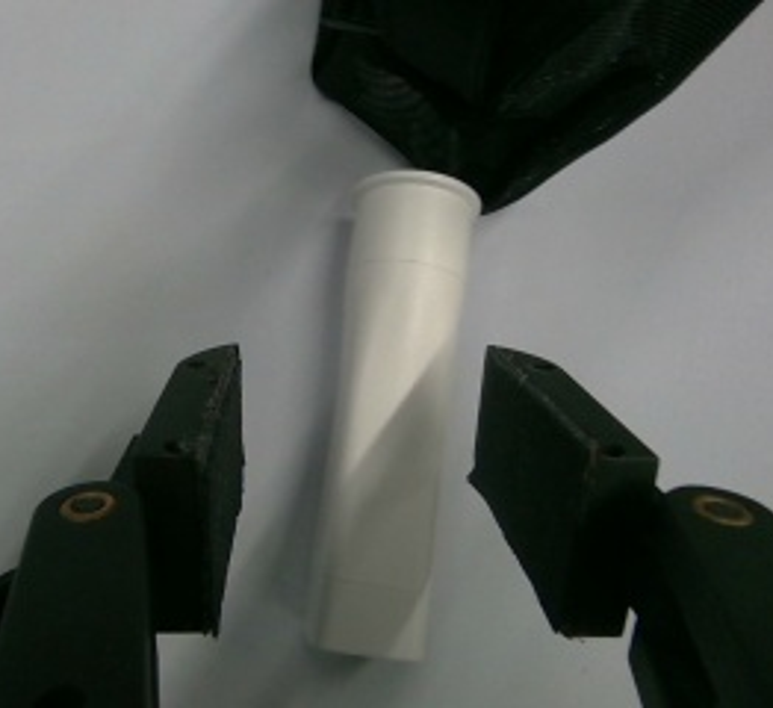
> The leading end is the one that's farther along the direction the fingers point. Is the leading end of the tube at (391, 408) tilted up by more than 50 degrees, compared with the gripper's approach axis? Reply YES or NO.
YES
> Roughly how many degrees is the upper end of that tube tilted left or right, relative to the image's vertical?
6 degrees right
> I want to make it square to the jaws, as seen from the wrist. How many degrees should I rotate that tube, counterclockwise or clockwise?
Turn it 8 degrees counterclockwise
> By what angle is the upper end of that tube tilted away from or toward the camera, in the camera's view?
7 degrees away from the camera
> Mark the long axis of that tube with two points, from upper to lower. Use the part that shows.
(414, 171) and (366, 658)
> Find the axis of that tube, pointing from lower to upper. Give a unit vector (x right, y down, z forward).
x=0.10, y=-0.98, z=0.19
